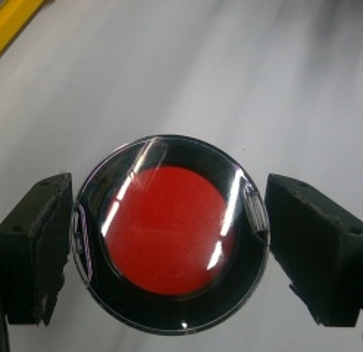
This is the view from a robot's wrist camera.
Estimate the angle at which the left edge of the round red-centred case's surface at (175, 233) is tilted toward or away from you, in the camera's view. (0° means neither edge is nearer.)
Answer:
toward by 7°
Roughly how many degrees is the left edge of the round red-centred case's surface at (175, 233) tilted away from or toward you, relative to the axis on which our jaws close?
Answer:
toward by 1°
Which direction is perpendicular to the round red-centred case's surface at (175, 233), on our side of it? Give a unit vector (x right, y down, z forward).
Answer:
(0.13, -0.30, -0.95)
